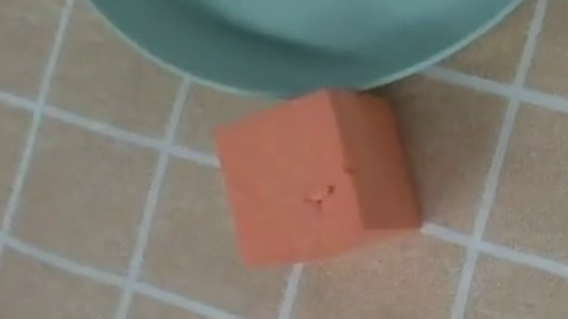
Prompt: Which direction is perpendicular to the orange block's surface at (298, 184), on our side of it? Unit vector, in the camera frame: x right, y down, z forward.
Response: [-0.48, 0.01, -0.88]

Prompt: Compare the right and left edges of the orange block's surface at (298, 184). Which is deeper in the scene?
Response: Left

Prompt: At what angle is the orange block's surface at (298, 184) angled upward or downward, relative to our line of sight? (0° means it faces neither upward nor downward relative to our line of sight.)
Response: 2° down

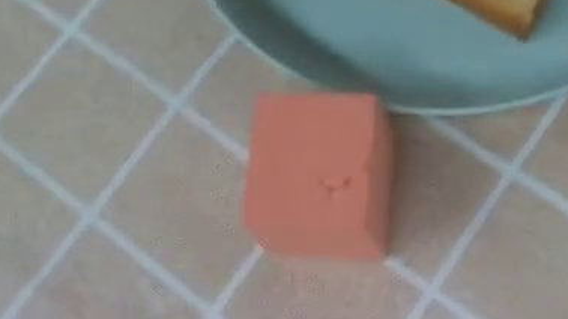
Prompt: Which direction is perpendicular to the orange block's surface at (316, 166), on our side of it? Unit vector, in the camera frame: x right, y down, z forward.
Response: [-0.23, -0.27, -0.93]

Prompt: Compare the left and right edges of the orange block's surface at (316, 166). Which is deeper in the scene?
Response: Left

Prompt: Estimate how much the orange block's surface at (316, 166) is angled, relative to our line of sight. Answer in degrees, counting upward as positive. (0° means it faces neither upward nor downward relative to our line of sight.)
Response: 16

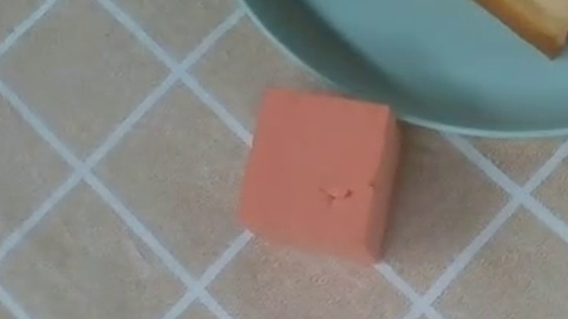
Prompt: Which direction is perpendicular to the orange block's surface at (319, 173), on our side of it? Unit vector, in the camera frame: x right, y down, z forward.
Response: [-0.18, -0.21, -0.96]

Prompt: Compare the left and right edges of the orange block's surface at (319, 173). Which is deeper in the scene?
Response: Left

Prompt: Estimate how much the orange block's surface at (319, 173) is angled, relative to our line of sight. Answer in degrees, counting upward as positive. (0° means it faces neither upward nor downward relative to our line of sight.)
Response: 12

